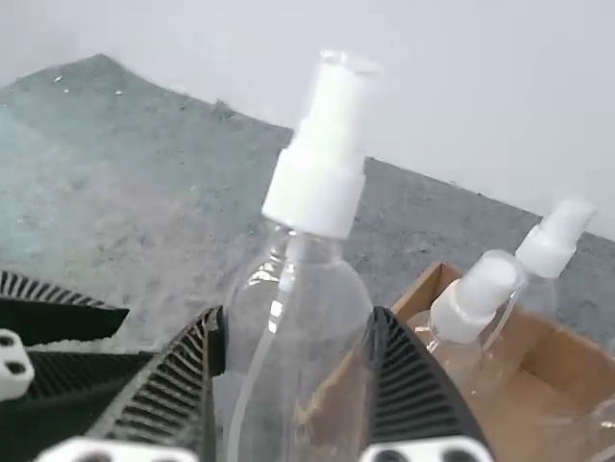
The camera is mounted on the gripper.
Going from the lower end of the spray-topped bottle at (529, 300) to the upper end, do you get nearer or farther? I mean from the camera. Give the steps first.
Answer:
Ends: upper (572, 197); lower (486, 402)
Axis, lower to upper (right, down, forward): (-0.02, -0.79, -0.61)
Result: Nearer
